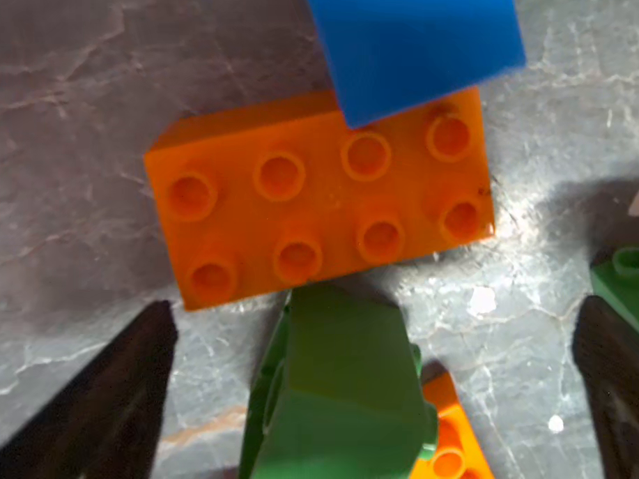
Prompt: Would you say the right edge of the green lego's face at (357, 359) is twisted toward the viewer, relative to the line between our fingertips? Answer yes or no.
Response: No

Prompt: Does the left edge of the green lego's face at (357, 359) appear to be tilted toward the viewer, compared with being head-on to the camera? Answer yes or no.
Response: Yes

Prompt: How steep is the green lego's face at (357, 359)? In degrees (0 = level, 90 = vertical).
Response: 87°

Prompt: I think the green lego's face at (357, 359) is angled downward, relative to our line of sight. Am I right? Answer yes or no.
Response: No

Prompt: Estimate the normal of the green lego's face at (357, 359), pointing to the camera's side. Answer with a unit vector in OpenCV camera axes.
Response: (0.30, -0.80, -0.52)

